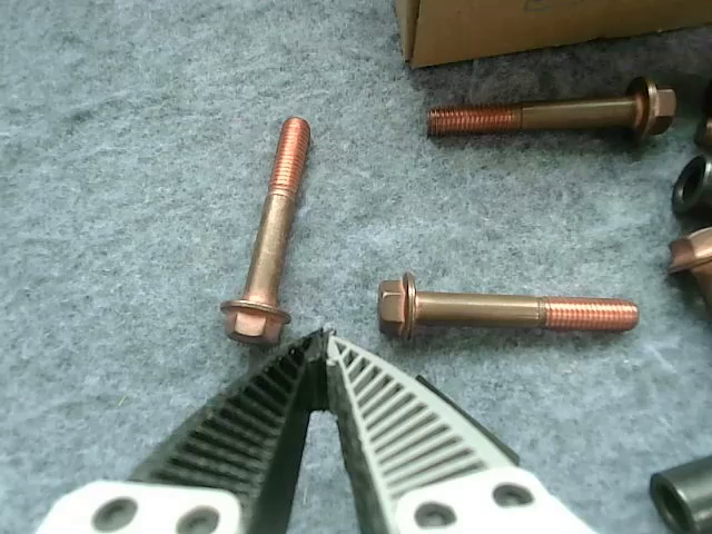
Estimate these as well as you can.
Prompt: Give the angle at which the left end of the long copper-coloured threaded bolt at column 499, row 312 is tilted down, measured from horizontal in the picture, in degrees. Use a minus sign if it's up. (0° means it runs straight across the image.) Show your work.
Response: Ends: left column 378, row 307; right column 638, row 317
Result: -2

